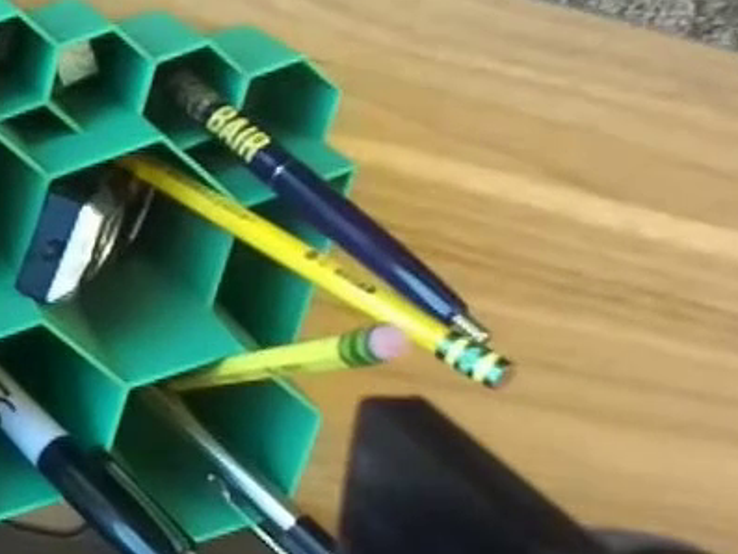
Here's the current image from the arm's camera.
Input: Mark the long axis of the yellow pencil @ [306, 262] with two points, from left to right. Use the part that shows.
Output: [123, 154] and [507, 380]
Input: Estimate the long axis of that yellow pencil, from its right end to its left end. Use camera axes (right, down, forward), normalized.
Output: x=-0.76, y=-0.49, z=0.43
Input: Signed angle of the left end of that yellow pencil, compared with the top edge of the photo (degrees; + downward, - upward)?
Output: -30
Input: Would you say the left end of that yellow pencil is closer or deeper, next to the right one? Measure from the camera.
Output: deeper
